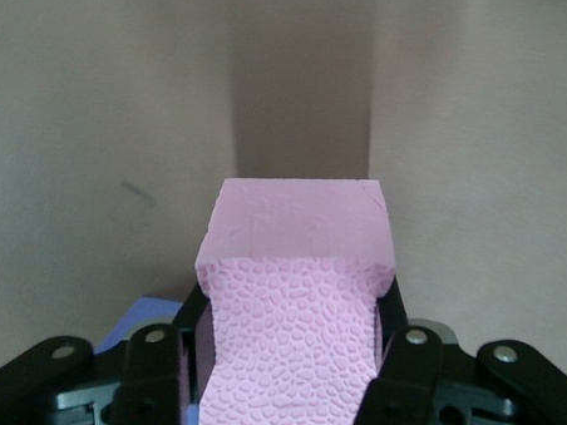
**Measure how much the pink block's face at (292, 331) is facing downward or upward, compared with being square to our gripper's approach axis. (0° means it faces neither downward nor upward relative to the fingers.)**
3 degrees down

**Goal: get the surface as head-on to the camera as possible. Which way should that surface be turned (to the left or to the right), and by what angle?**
Turn it 1 degree right

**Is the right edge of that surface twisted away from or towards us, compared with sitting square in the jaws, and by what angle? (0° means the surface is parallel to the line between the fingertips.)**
3 degrees away

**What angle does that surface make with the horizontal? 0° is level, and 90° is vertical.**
14 degrees

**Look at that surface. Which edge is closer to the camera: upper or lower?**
Upper

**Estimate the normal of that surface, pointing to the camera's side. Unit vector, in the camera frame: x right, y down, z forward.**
[-0.04, 0.30, -0.95]

